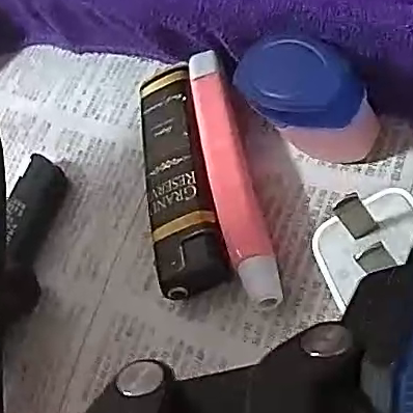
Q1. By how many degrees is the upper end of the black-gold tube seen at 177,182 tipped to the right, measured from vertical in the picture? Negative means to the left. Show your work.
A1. Ends: upper 161,66; lower 202,297
Result: -10

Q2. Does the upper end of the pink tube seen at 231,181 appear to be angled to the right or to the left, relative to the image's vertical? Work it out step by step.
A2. Ends: upper 202,52; lower 269,307
Result: Left

